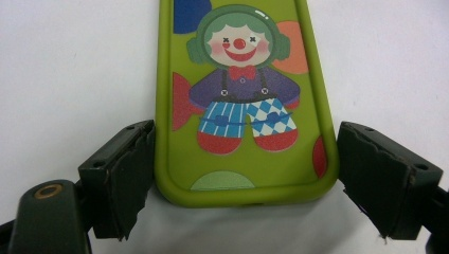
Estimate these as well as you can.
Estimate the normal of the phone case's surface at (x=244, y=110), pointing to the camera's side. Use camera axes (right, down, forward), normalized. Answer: [0.04, -0.27, -0.96]
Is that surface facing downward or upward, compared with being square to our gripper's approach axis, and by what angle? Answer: 33° up
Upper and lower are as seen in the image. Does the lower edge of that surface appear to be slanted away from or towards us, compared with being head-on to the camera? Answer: Towards
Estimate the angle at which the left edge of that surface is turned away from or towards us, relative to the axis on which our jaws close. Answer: 3° towards
